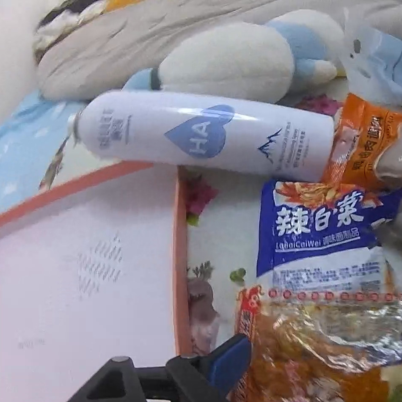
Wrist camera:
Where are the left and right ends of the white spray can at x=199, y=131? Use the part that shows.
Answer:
x=70, y=125 and x=330, y=153
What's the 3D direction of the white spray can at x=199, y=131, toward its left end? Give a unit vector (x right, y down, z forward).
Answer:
[-0.98, -0.14, 0.14]
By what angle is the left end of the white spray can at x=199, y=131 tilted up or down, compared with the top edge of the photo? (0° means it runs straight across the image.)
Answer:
6 degrees up
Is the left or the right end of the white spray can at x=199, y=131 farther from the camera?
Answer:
left
